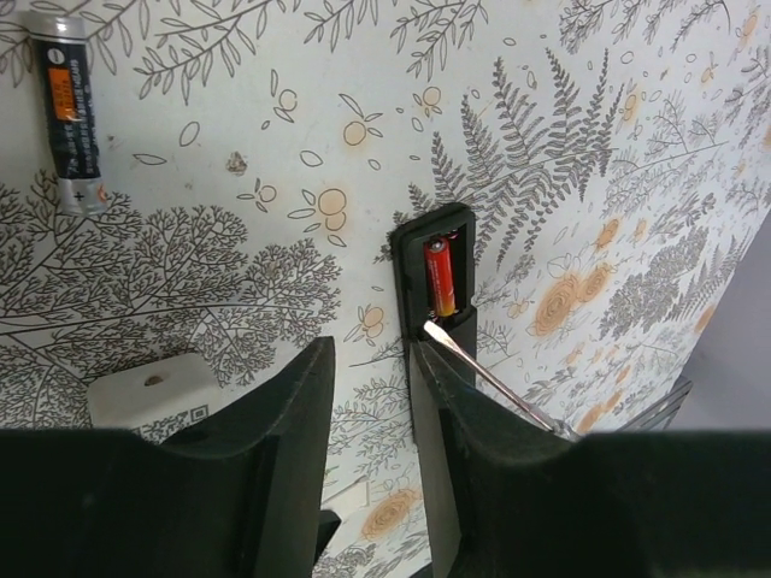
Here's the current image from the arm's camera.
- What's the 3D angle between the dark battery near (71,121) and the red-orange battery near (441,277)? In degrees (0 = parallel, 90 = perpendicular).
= 23°
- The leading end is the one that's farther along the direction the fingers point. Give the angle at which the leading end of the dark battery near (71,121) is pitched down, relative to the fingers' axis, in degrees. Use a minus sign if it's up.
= -68
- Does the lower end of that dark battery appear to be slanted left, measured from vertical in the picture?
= No
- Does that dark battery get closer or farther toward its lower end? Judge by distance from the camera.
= Farther
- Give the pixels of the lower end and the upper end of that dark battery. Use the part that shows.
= (85,215) and (53,14)
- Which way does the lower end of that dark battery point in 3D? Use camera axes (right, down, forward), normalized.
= [-0.15, 0.88, 0.46]
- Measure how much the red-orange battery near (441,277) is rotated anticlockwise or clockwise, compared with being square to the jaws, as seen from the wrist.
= 11° anticlockwise
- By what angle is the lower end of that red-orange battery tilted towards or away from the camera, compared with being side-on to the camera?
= 40° away from the camera
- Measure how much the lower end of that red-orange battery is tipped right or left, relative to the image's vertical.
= 8° right
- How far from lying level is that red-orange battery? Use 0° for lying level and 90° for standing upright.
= 1°
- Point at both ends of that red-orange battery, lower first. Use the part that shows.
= (446,317) and (436,238)
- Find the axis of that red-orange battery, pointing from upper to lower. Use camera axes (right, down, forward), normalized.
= [0.18, 0.75, 0.64]
